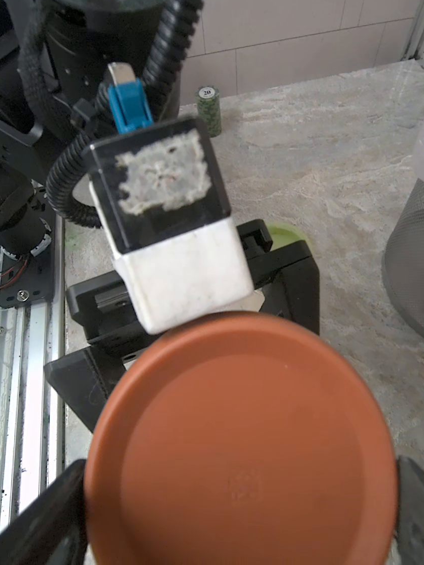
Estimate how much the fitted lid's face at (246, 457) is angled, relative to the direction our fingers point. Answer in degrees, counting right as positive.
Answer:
0
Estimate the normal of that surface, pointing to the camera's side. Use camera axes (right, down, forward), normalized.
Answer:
(-0.06, -0.06, -1.00)
